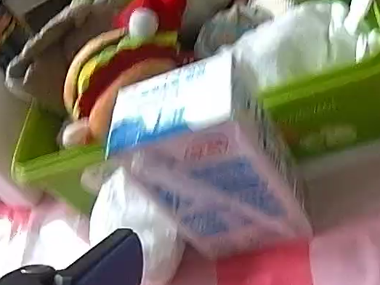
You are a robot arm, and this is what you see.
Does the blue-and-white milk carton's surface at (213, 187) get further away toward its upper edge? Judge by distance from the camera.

No.

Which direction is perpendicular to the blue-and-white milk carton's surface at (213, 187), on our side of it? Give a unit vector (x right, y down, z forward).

[-0.04, 0.75, -0.66]

